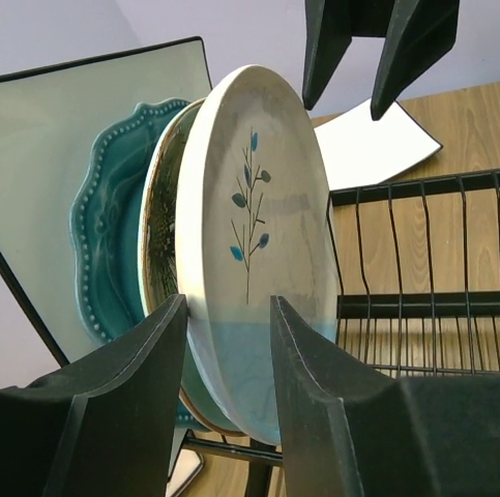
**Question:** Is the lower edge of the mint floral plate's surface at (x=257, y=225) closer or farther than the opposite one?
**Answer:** closer

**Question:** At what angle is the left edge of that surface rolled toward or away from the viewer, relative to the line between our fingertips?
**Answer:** toward by 62°

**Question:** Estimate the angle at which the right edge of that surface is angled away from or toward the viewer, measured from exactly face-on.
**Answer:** away by 64°

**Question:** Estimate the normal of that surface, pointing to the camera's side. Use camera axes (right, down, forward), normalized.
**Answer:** x=0.88, y=-0.07, z=-0.46

